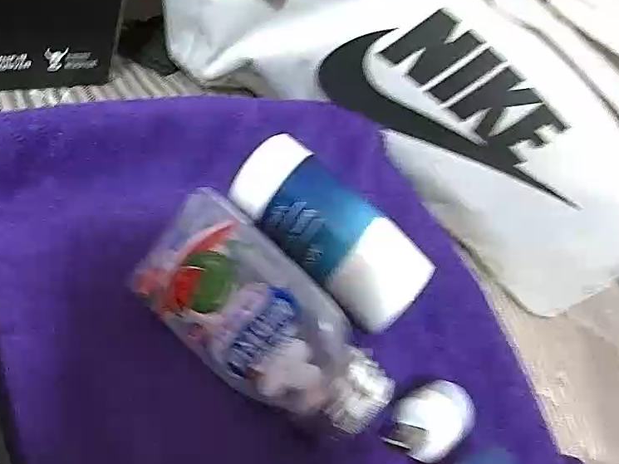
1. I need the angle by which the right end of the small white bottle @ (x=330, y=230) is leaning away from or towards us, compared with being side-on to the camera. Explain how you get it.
Ends: right (x=406, y=308); left (x=248, y=158)
Axis, left to right (right, down, forward): (0.74, 0.66, -0.12)
Result: towards us by 6°
